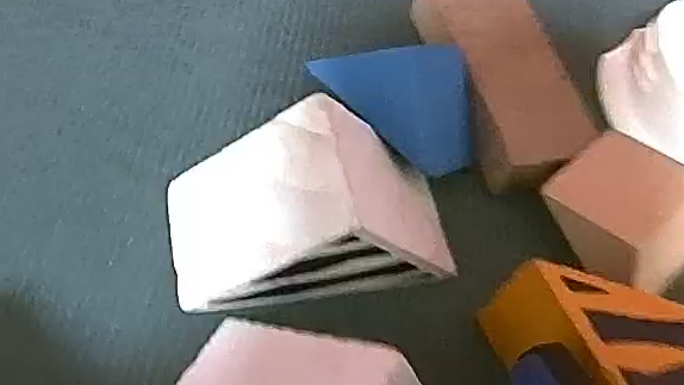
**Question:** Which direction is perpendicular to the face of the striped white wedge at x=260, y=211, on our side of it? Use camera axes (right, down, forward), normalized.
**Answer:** (-0.49, -0.25, -0.83)

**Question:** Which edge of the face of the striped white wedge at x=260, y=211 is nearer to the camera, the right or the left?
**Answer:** right

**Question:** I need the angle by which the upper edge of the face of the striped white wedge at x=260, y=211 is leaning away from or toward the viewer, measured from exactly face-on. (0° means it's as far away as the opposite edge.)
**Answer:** 17 degrees away

